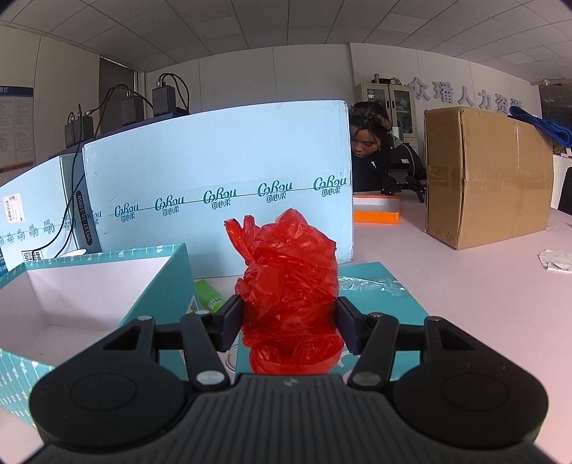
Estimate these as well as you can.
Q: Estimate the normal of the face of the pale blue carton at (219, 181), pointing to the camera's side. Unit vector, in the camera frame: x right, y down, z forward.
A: x=0.06, y=0.29, z=-0.96
